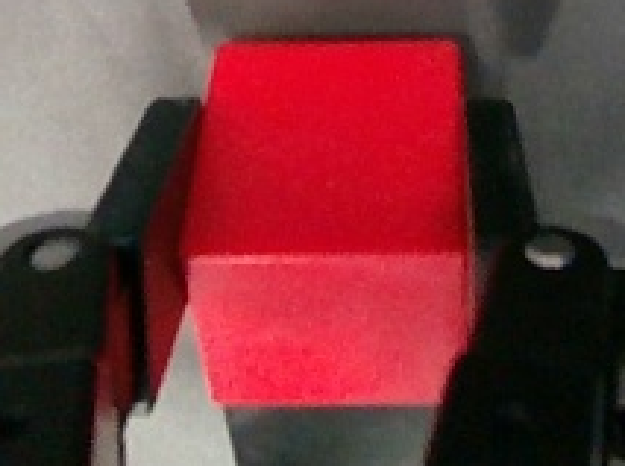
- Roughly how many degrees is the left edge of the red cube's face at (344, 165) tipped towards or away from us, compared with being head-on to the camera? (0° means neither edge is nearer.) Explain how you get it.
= Normal (right, down, forward): x=-0.02, y=-0.57, z=-0.82
Result: 0°.
